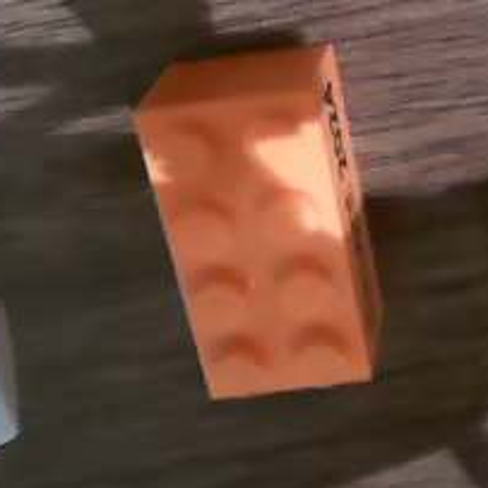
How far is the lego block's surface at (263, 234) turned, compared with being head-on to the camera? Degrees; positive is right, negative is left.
-11
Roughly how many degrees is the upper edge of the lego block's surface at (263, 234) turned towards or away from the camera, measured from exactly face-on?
29 degrees towards the camera
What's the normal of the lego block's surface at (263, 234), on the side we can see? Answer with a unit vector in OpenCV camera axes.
[-0.18, 0.49, -0.85]
